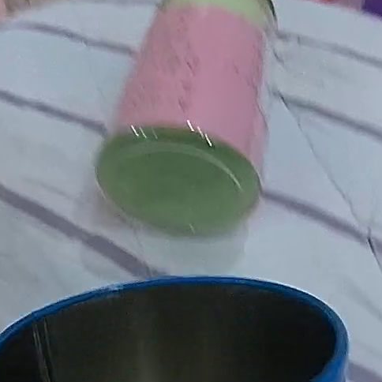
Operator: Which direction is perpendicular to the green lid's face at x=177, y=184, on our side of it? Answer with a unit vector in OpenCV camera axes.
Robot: x=-0.17, y=0.72, z=-0.67
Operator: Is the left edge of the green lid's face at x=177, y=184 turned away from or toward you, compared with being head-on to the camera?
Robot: away
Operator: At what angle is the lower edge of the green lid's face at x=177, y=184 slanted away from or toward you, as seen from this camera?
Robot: 46° away
